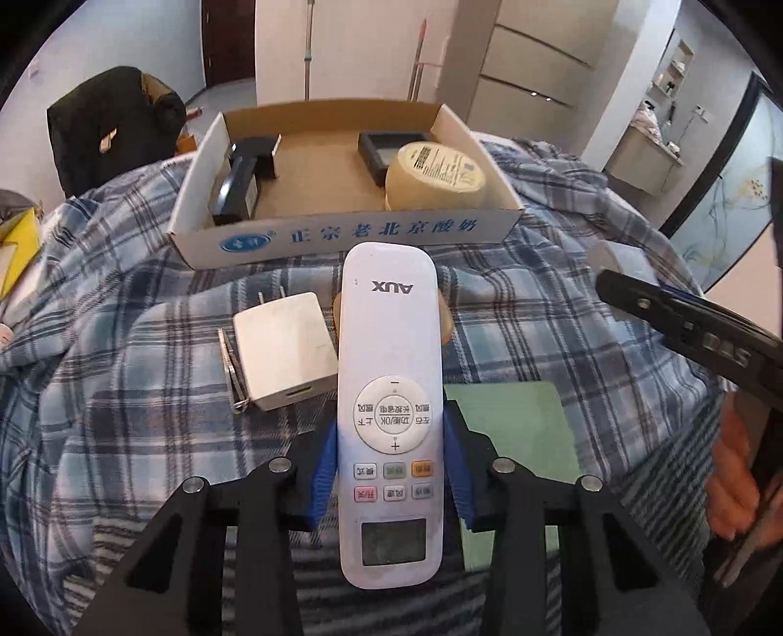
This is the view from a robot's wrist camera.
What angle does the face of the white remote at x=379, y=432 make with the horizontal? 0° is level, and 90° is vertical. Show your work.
Normal (right, down, forward): x=0.15, y=-0.33, z=-0.93
Up: x=0.14, y=-0.53, z=-0.84
Result: 13°.
